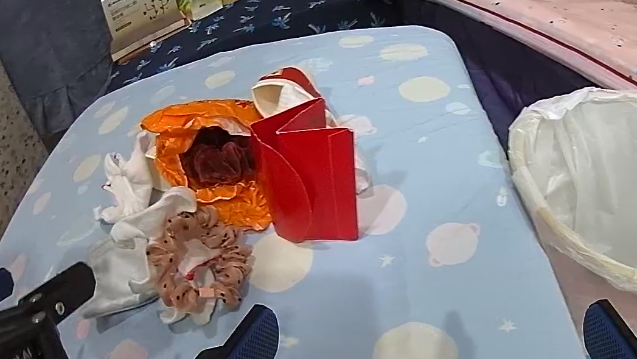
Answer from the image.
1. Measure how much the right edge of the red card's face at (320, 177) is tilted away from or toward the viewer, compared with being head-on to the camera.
Away by 1 degree
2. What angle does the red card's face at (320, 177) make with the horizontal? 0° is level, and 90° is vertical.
82 degrees
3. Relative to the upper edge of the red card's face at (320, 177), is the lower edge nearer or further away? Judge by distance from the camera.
Further away
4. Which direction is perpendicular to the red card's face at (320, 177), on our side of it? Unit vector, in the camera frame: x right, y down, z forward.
(0.01, 0.57, -0.82)
